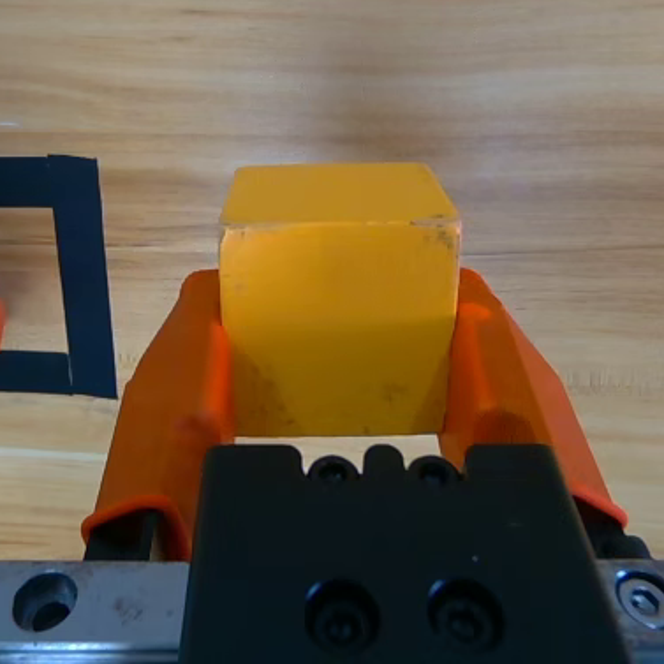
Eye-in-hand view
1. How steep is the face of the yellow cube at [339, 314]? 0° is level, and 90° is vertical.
7°
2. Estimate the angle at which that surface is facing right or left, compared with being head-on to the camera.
Right by 2°
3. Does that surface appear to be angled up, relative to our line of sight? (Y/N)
N
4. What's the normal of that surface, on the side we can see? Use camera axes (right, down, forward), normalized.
x=0.03, y=0.47, z=-0.88
